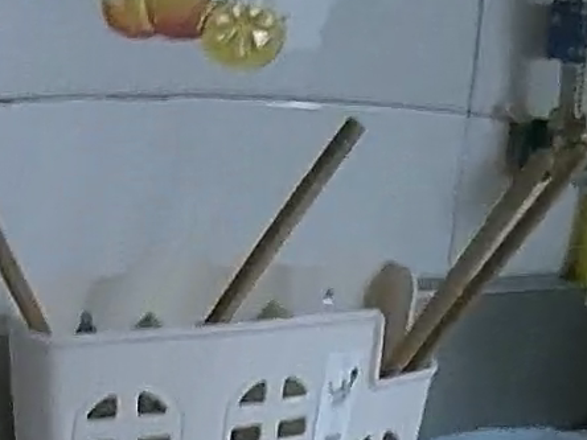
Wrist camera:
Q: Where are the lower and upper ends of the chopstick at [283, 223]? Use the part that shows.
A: [210, 327] and [358, 121]
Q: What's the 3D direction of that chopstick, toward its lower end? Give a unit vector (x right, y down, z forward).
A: [-0.58, 0.81, 0.08]
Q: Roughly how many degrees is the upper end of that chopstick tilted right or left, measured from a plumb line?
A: 31° right
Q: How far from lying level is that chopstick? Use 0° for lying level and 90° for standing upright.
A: 59°
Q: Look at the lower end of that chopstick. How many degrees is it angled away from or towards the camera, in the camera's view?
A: 5° away
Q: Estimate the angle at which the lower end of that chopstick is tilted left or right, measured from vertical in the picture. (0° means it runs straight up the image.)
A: 36° left
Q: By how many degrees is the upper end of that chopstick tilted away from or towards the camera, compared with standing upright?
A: 6° away
